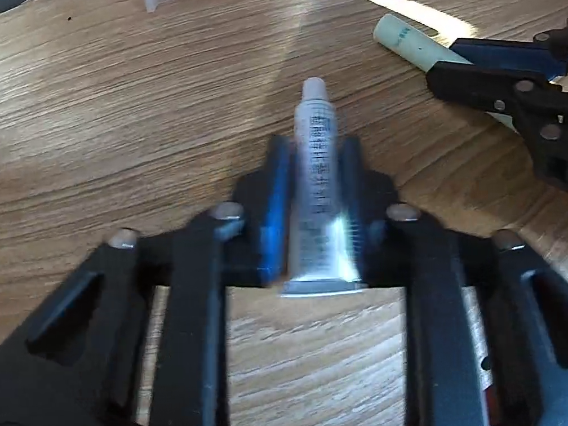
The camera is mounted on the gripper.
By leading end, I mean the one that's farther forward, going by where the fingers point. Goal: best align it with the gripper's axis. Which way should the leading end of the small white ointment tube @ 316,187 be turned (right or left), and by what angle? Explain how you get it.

Ends: upper 315,78; lower 317,296
Axis, lower to upper (right, down, forward): (0.04, -0.93, 0.37)
Fingers: (0.07, -0.65, 0.76)
Result: 0°.

